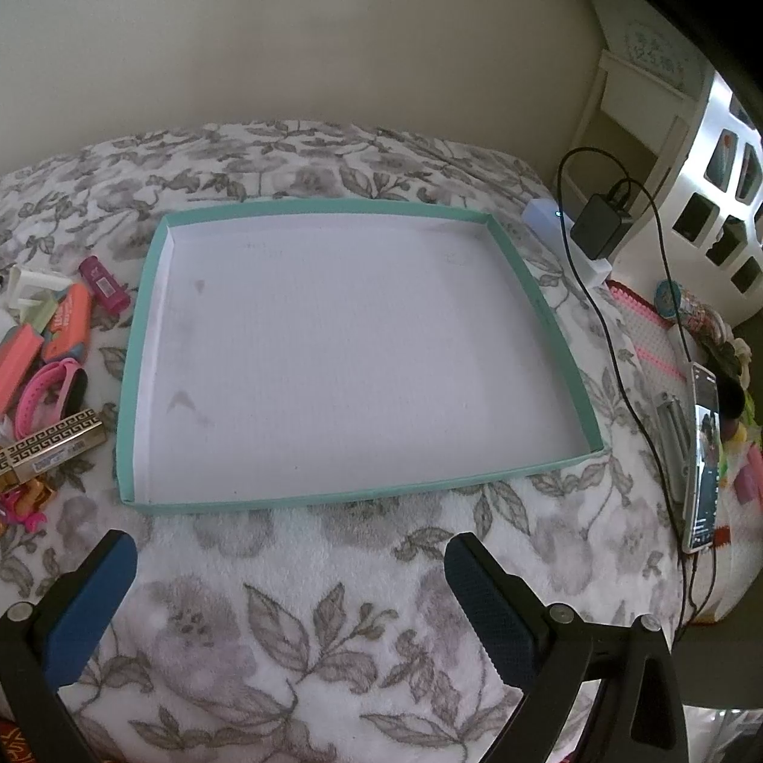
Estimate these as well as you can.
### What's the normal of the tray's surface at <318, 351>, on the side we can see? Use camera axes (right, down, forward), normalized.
(0.21, -0.49, -0.85)

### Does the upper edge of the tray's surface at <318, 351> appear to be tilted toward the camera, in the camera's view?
No

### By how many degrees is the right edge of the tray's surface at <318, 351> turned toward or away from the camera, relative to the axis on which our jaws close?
Toward by 1°

